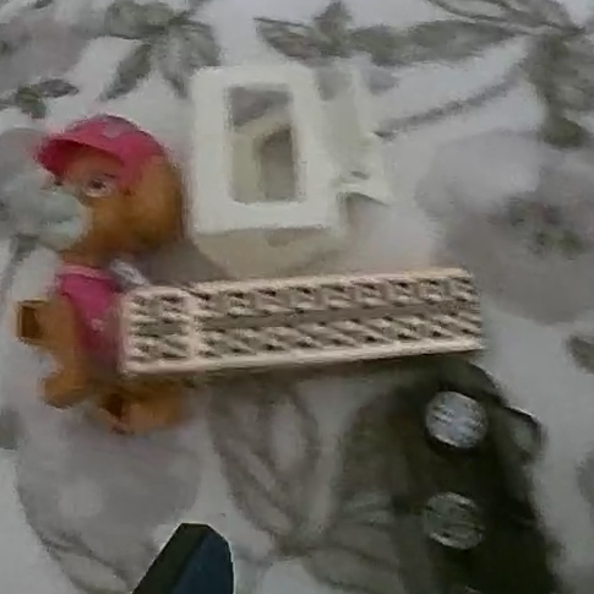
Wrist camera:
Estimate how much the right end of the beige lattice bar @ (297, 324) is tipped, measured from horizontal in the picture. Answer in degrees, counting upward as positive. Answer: 5
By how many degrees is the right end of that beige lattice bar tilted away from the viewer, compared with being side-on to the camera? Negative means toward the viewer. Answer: 6
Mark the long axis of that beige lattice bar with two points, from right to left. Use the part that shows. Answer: (480, 309) and (116, 341)
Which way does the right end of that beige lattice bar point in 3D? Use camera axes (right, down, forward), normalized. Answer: (0.99, -0.08, 0.10)
